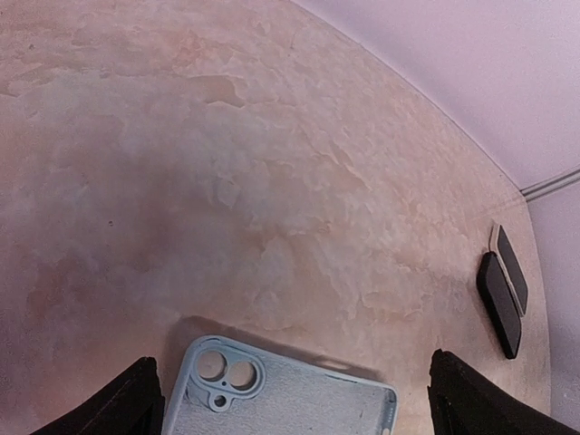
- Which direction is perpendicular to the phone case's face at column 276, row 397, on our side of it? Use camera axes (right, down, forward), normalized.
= [0.56, -0.33, -0.76]
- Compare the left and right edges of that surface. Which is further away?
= Right.
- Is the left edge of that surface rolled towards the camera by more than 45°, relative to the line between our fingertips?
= No.
